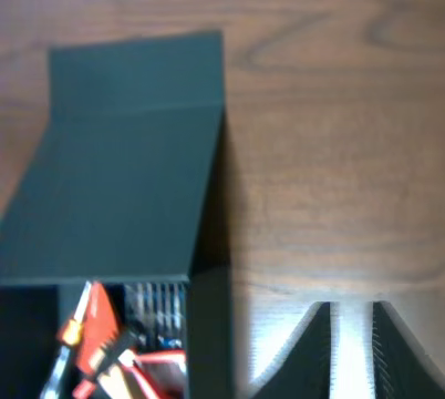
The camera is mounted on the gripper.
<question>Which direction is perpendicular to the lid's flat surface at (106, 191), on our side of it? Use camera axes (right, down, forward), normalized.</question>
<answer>x=-0.40, y=-0.46, z=-0.79</answer>
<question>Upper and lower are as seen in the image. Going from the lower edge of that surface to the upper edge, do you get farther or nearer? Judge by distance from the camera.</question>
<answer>Farther.</answer>
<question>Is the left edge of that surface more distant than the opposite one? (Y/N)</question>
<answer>Y</answer>
